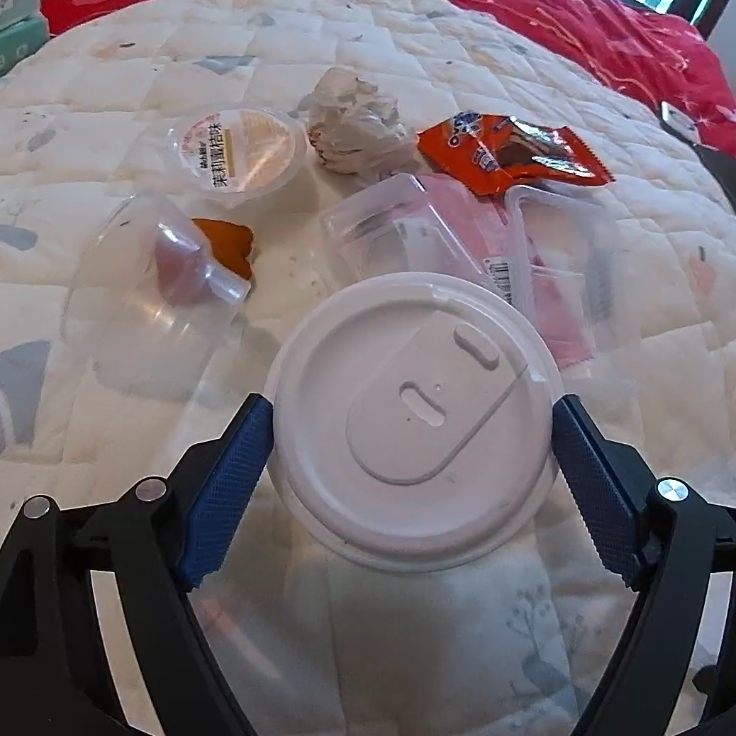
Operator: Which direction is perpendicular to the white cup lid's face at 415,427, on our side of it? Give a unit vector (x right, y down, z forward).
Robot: [-0.12, -0.19, -0.97]
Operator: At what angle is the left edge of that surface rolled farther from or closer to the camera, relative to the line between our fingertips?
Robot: farther by 2°
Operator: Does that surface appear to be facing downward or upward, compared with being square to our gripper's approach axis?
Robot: up
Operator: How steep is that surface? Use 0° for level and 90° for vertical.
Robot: 22°
